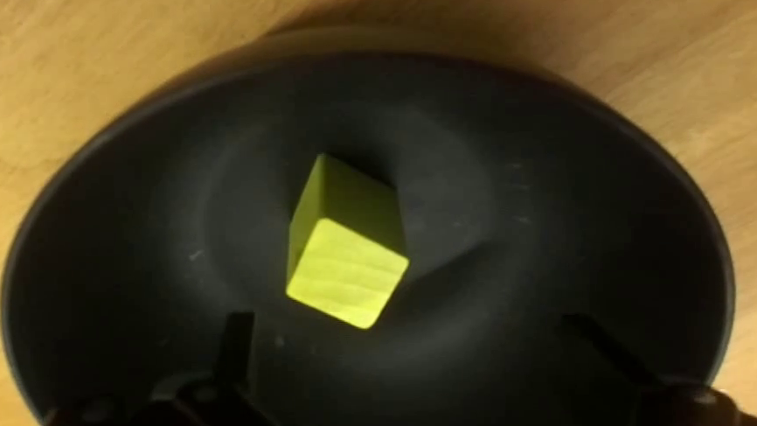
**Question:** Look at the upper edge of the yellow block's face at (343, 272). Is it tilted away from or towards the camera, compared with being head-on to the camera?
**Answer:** towards the camera

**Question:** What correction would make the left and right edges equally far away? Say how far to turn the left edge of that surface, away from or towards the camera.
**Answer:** turn it 3° away from the camera

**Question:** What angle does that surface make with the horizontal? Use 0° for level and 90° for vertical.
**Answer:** 4°

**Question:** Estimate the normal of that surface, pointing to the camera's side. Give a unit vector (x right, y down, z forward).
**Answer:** (0.09, 0.51, -0.86)

